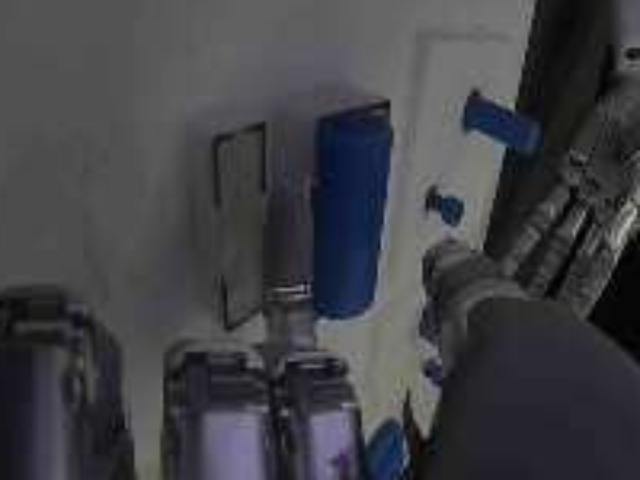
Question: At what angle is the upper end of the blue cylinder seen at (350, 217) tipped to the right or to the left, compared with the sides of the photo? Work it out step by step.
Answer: Ends: upper (356, 113); lower (345, 319)
Result: right by 3 degrees

